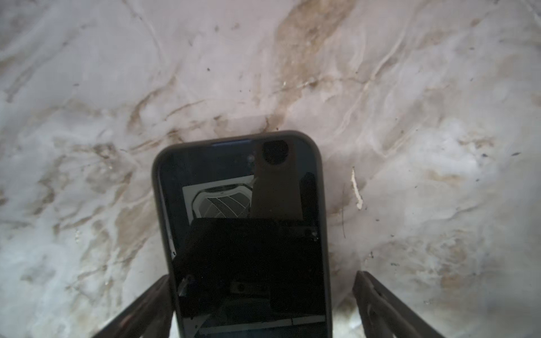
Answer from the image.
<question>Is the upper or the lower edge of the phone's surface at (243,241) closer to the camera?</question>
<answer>the upper edge</answer>
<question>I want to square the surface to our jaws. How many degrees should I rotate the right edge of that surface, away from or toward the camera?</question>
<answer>turn it away from the camera by 2°</answer>
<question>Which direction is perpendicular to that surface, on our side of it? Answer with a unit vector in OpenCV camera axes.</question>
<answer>[0.00, 0.08, -1.00]</answer>
